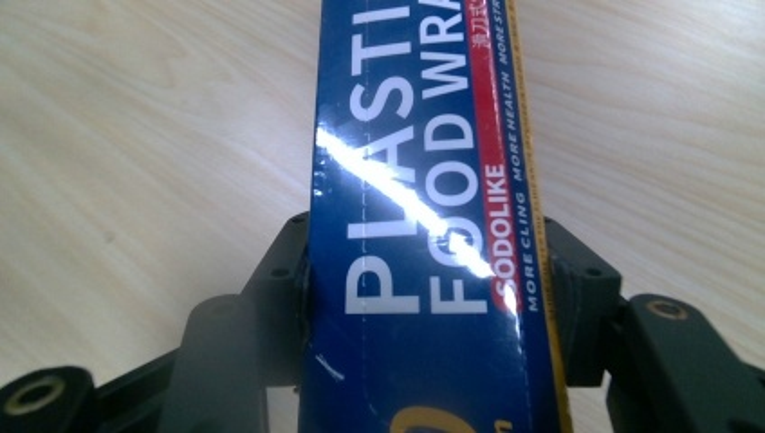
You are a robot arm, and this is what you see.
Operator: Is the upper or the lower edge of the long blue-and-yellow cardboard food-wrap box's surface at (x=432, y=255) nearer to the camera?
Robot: The lower edge
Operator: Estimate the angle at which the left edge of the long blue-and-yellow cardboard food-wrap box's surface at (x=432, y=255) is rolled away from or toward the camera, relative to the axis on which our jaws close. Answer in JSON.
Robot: {"direction": "away", "degrees": 11}
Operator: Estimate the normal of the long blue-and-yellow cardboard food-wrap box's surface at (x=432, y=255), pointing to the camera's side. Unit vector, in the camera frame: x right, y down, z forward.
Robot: (-0.18, -0.32, -0.93)
